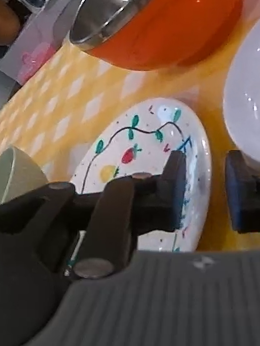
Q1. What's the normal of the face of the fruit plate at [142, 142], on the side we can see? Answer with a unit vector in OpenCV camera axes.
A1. [-0.83, -0.29, -0.48]

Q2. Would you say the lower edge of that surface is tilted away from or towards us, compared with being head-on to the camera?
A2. towards

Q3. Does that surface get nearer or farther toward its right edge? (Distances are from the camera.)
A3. nearer

